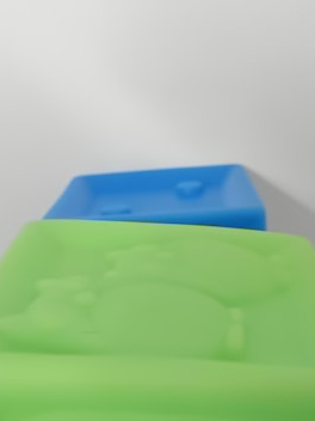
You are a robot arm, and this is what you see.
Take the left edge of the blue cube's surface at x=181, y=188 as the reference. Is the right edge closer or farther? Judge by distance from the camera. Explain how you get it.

Normal (right, down, forward): x=-0.10, y=-0.95, z=-0.29
Result: Closer

